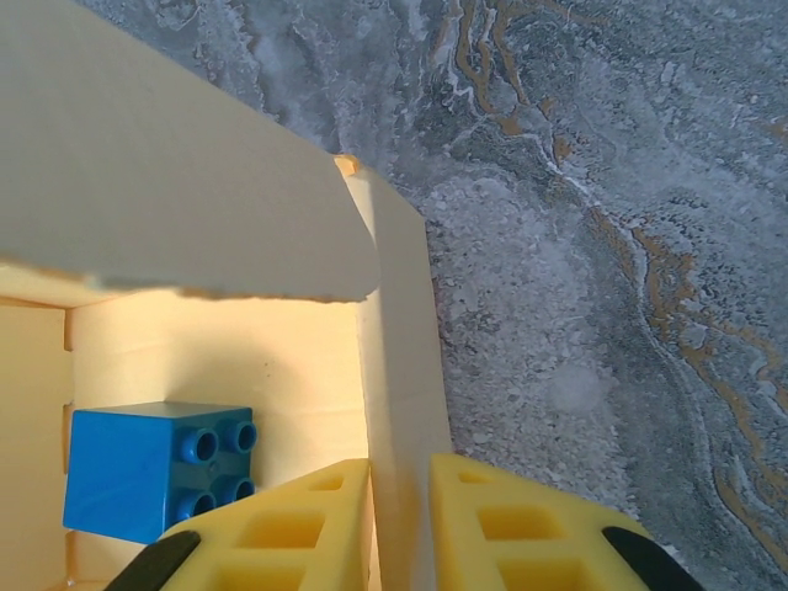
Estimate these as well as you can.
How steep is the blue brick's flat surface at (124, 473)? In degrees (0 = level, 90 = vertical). 4 deg
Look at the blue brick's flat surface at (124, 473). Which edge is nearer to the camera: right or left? Right
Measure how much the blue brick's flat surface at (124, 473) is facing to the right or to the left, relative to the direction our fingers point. 23 deg left
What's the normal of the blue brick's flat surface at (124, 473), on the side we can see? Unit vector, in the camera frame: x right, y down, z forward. [-0.34, -0.15, -0.93]
